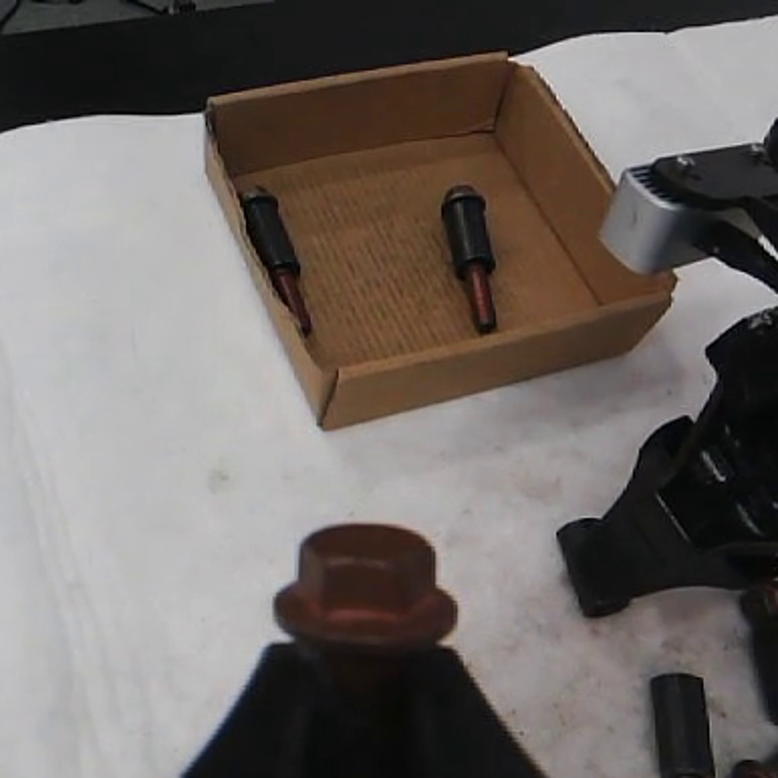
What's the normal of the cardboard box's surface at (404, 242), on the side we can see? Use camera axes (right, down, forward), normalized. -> [0.19, -0.56, -0.80]
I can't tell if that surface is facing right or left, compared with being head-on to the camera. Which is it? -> right
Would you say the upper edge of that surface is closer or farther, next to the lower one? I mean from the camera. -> farther
